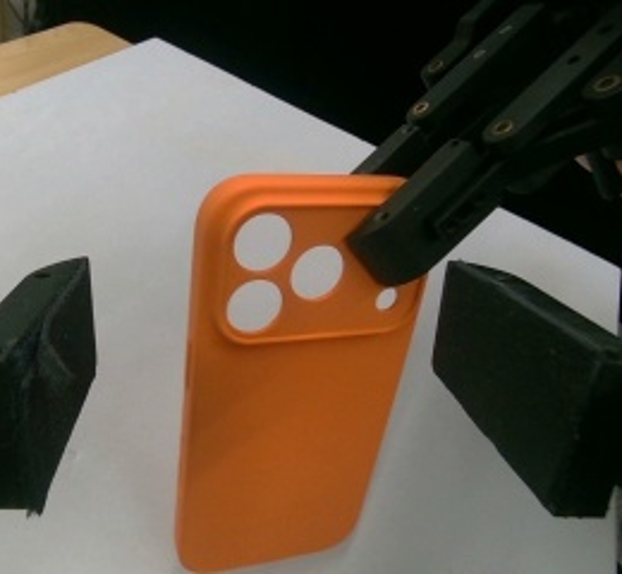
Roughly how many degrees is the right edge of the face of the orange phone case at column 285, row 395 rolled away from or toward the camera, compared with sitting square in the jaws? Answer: away by 15°
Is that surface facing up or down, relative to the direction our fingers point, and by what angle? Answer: down by 10°
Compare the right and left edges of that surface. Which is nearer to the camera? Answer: left
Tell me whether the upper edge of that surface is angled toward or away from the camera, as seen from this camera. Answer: toward
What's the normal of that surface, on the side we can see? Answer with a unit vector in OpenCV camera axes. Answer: x=0.41, y=0.44, z=-0.80
